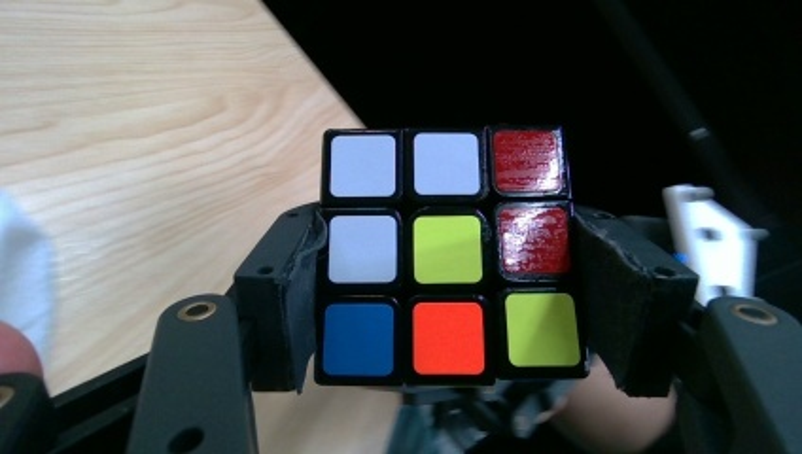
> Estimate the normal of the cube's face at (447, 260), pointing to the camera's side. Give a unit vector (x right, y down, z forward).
x=-0.04, y=-0.30, z=-0.95
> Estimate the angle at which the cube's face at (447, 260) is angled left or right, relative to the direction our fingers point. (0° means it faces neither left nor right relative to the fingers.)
3 degrees left.
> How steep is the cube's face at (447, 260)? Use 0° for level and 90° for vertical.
58 degrees.
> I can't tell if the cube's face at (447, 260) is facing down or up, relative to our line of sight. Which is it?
Up.
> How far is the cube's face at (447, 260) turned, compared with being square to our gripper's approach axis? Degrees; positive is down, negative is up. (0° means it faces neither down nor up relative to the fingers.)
-35
